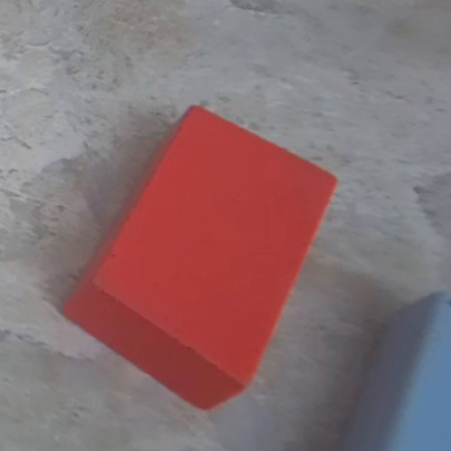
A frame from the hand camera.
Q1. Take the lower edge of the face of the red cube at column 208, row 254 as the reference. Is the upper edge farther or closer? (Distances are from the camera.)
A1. Farther

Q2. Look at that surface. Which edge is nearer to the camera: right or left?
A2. Left

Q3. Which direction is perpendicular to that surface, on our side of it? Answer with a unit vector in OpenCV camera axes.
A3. (0.47, -0.50, -0.73)

